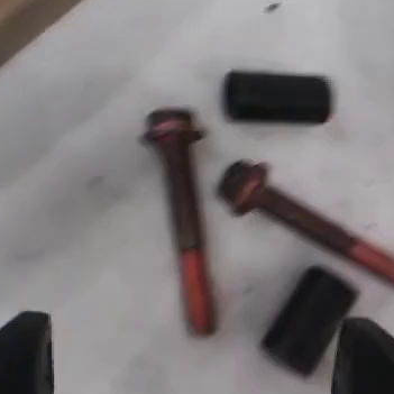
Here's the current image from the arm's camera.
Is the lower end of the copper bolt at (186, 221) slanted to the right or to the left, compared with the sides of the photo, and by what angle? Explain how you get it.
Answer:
Ends: lower (203, 336); upper (169, 108)
Result: Right by 8°.
